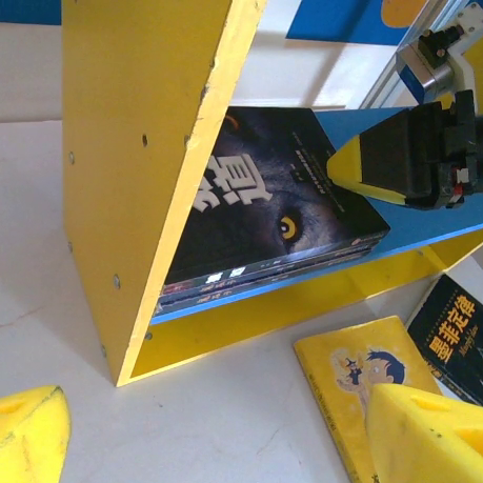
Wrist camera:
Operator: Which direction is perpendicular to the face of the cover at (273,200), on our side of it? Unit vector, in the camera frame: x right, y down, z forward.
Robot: x=0.36, y=-0.51, z=-0.78
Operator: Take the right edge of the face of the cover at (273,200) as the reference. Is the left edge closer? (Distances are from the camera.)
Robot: yep
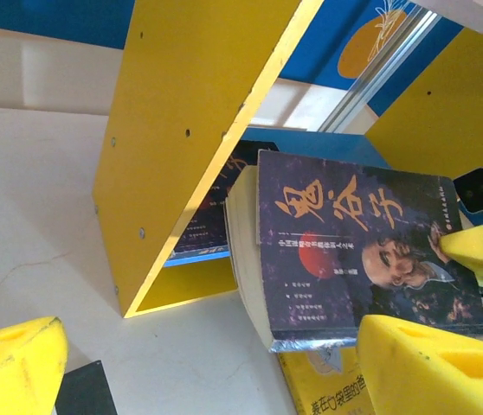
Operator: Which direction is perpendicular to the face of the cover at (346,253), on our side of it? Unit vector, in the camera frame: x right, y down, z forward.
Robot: x=0.37, y=-0.32, z=-0.87
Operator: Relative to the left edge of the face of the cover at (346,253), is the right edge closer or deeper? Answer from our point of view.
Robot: deeper
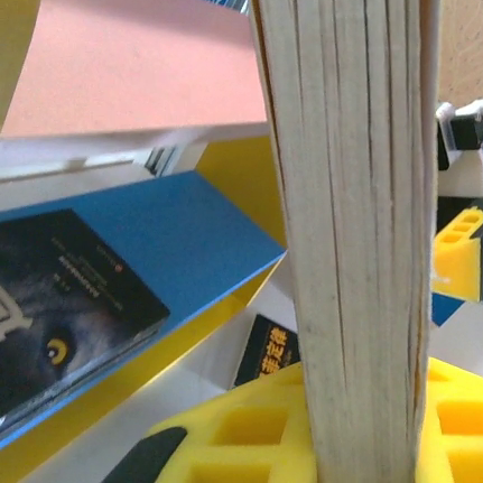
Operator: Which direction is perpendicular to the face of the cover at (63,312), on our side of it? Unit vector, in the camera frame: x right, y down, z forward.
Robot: x=0.51, y=-0.63, z=-0.58
